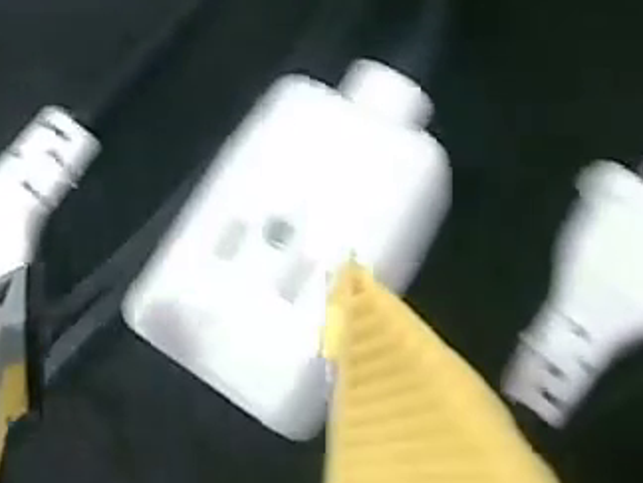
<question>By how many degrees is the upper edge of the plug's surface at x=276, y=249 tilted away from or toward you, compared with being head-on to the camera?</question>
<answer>3° away</answer>
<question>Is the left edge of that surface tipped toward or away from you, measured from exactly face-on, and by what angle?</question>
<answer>2° toward</answer>
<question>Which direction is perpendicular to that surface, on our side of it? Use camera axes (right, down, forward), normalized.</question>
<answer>[0.09, -0.06, -0.99]</answer>
